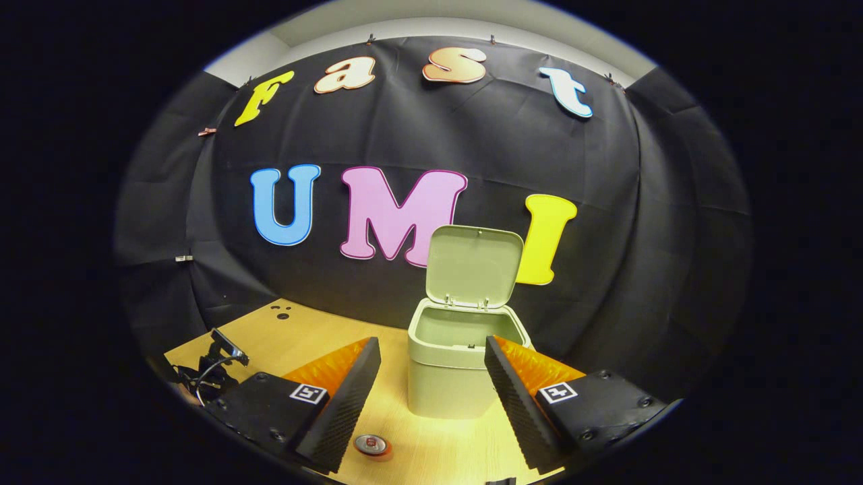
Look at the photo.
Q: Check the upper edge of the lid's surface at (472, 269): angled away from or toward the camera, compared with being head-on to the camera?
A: toward
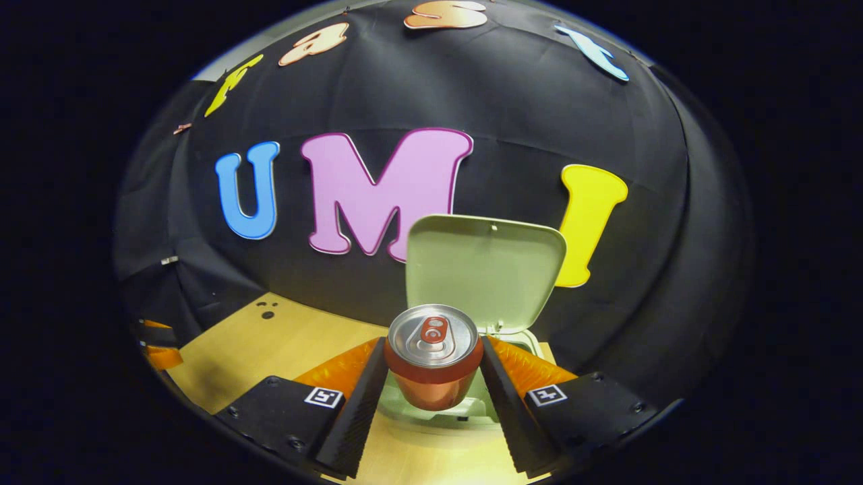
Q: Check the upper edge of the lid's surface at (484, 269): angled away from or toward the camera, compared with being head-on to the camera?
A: toward
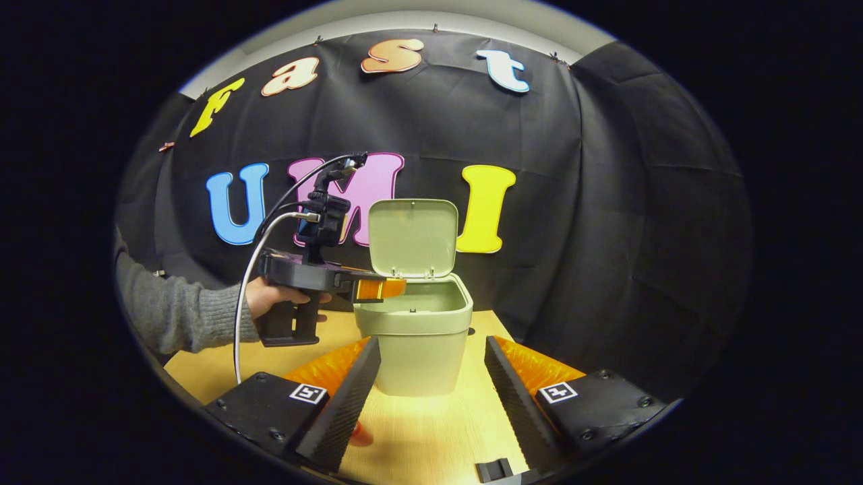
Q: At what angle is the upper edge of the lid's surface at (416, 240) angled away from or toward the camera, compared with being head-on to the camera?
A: toward by 18°
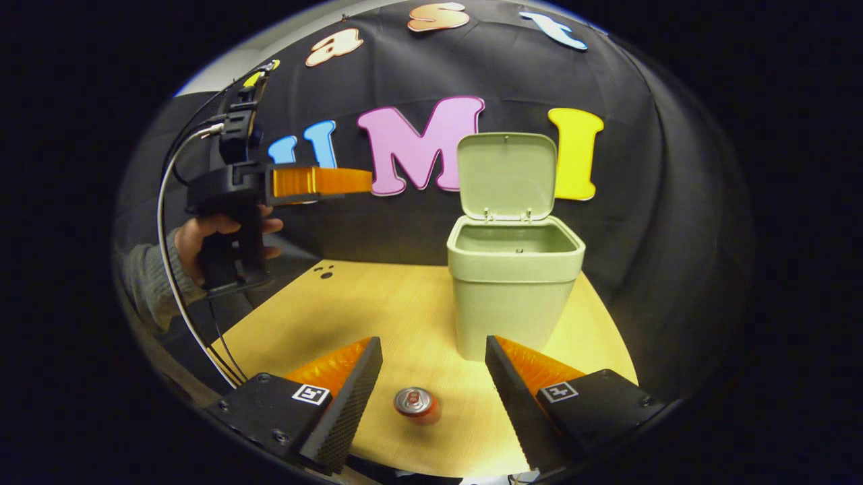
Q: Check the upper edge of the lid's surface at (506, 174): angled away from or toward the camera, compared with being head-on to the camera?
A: toward
